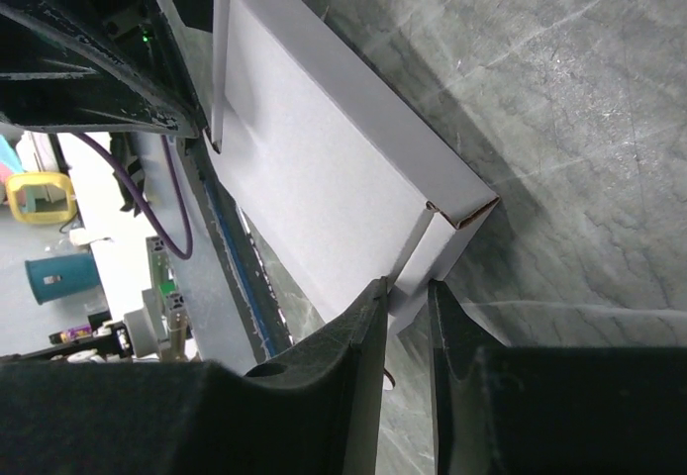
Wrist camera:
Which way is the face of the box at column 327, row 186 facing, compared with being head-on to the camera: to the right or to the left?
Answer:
left
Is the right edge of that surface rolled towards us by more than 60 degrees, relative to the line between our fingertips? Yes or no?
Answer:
no
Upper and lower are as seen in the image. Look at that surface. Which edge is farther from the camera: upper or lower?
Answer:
lower
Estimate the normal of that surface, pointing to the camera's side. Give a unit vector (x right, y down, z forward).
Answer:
x=-0.79, y=0.32, z=-0.52
